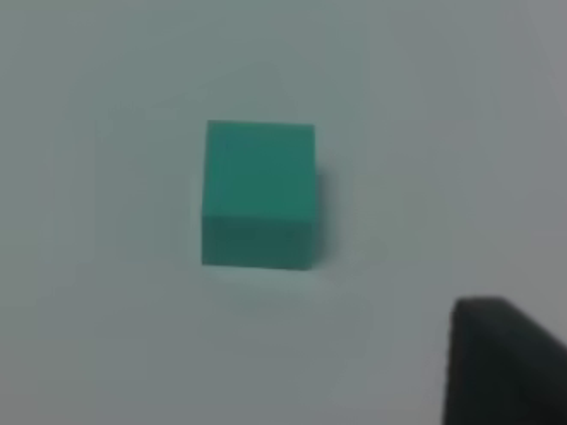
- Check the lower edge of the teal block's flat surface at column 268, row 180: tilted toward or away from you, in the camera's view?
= Toward
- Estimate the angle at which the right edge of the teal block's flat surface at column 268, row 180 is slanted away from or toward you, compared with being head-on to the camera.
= Away by 6 degrees
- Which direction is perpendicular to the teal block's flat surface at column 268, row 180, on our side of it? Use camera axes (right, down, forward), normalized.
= (0.10, -0.52, -0.85)
